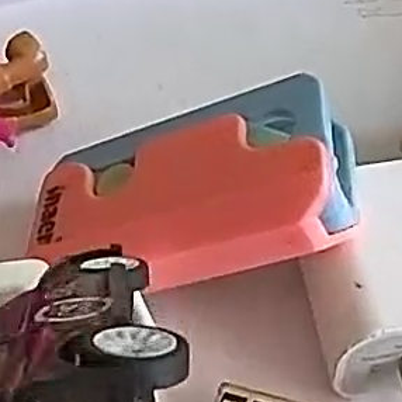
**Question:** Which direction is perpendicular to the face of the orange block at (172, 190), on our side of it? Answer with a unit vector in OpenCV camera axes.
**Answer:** x=-0.45, y=-0.61, z=-0.66

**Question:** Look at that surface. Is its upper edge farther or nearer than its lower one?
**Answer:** farther

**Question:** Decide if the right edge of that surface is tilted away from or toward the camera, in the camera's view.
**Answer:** toward

